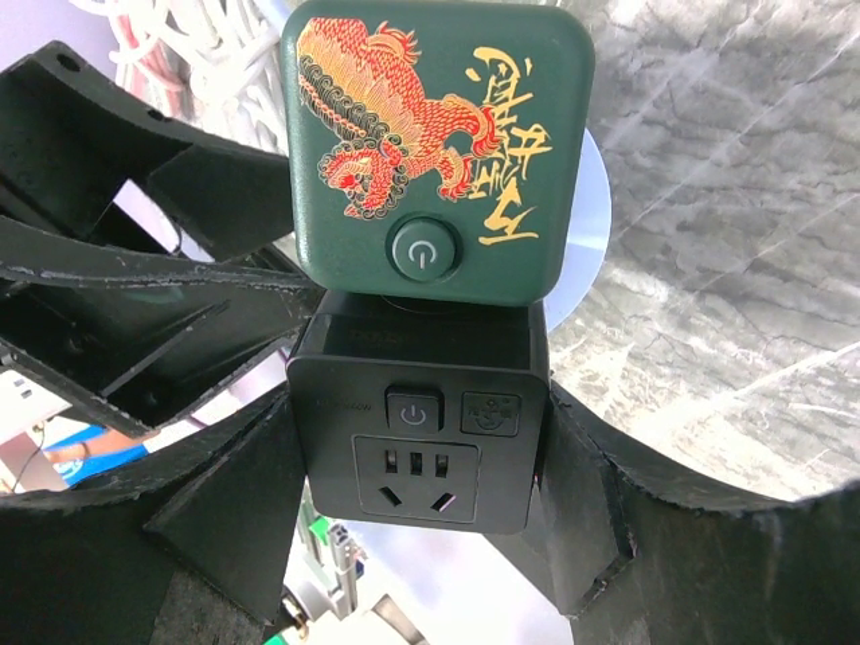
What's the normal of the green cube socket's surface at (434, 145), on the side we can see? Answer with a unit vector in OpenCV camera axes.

(-0.17, 0.45, -0.88)

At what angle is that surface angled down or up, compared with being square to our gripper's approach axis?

24 degrees up

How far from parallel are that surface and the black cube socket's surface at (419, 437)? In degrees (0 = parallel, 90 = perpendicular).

4 degrees

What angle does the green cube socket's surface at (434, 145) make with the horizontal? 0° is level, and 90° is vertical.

38 degrees

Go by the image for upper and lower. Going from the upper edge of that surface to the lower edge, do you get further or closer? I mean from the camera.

further

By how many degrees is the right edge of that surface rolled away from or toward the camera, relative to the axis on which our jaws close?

8 degrees toward the camera

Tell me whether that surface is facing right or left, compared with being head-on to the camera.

left

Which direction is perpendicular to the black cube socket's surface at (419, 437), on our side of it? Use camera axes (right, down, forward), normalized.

(-0.11, 0.49, -0.86)

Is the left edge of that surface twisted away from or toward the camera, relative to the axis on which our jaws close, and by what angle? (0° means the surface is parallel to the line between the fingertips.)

5 degrees away from the camera

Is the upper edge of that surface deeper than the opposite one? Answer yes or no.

no

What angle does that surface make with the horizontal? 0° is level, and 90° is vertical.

40 degrees

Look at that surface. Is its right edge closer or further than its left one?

closer

